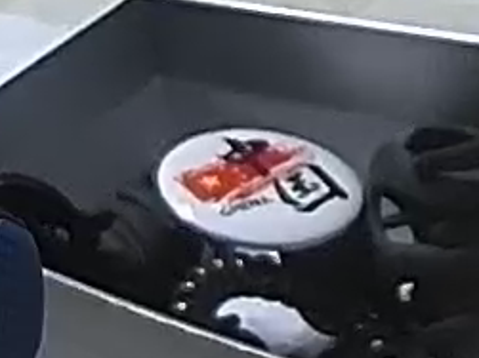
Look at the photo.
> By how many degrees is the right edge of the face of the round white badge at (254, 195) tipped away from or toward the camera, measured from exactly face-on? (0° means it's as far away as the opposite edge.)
2 deg away.
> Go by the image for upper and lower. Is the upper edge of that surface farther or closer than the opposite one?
Farther.
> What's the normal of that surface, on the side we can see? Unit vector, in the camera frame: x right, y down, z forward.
[0.02, -0.79, -0.61]
